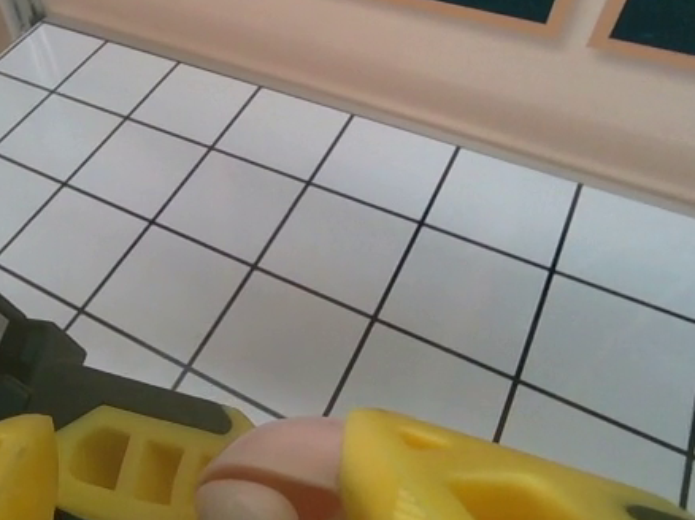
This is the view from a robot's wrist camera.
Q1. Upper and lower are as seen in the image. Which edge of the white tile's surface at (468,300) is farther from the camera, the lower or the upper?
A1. the upper edge

